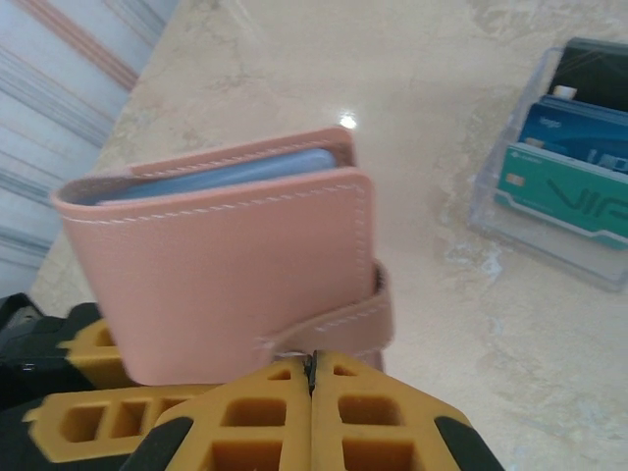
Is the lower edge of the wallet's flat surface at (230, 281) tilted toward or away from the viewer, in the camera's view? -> Away from the viewer
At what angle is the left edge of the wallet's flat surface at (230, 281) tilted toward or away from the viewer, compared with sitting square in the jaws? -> Toward the viewer by 5°
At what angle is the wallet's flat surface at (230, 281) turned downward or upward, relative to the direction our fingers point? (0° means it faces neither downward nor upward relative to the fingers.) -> Downward by 5°
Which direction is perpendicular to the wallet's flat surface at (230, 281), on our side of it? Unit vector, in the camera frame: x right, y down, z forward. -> [0.09, 0.53, -0.85]
